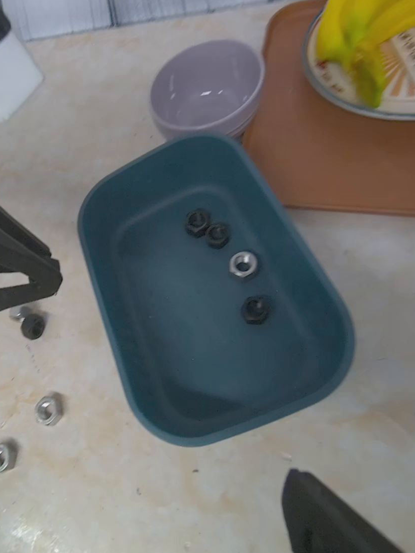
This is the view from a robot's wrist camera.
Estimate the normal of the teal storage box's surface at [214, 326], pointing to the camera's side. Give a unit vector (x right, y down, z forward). x=-0.12, y=-0.38, z=-0.92
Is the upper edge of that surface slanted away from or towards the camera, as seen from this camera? Away
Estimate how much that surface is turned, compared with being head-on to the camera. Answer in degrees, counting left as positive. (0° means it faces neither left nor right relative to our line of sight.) 6
